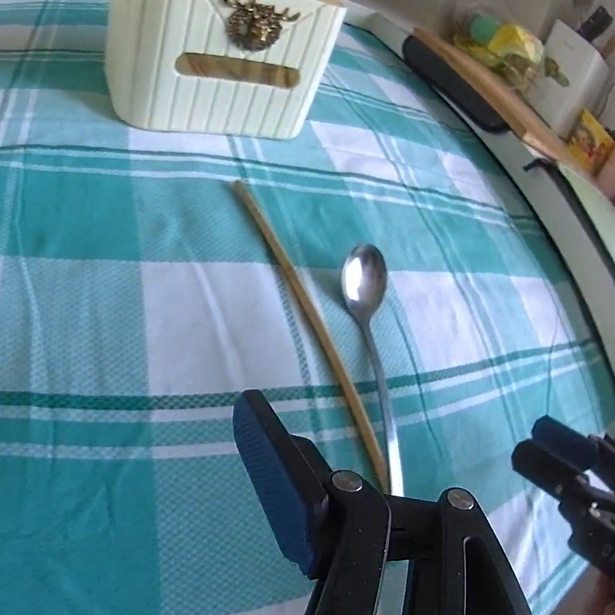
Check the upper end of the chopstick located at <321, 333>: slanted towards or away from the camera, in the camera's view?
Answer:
Away from the camera.
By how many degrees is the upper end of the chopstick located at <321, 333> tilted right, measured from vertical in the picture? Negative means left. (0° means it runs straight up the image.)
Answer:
-26
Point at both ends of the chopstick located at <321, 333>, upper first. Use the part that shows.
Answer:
<235, 181> and <388, 491>
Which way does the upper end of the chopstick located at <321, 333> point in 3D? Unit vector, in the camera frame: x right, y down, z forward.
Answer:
(-0.45, -0.83, 0.34)
